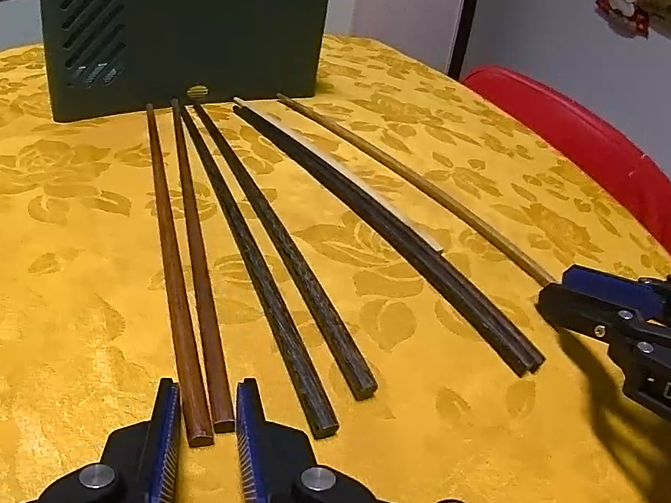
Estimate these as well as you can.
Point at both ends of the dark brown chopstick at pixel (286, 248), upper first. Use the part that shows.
(195, 103) and (370, 396)

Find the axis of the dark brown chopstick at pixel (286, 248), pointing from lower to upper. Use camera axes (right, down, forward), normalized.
(-0.44, -0.62, 0.65)

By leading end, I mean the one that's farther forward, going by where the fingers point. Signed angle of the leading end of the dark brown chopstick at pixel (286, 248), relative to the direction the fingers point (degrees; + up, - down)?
28

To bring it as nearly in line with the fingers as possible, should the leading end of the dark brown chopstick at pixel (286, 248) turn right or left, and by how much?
turn it 15° right

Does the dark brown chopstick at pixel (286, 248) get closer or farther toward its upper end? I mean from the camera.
farther

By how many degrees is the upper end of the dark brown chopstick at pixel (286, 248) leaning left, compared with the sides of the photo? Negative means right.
31

